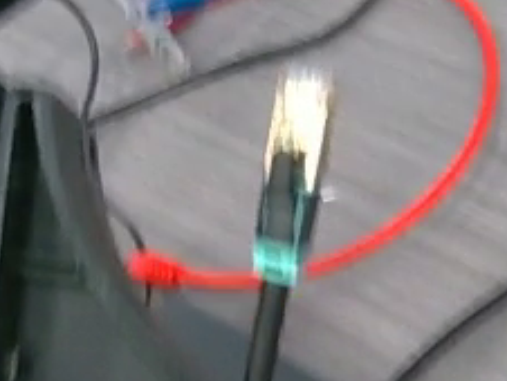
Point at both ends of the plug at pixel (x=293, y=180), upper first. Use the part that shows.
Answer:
(x=311, y=70) and (x=276, y=284)
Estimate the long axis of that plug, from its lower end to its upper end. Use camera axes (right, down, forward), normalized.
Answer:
[0.15, -0.99, 0.00]
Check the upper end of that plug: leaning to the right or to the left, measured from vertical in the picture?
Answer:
to the right
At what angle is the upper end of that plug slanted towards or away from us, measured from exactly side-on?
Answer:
away from us by 1 deg
